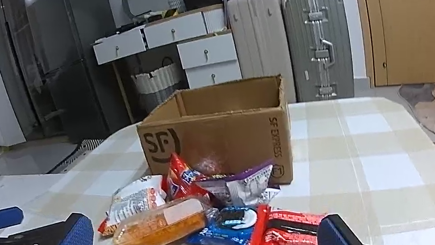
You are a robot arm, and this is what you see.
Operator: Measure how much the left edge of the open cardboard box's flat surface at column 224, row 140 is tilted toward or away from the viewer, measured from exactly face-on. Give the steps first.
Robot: Normal (right, down, forward): (-0.26, 0.41, -0.87)
Result: 16 degrees away from the viewer
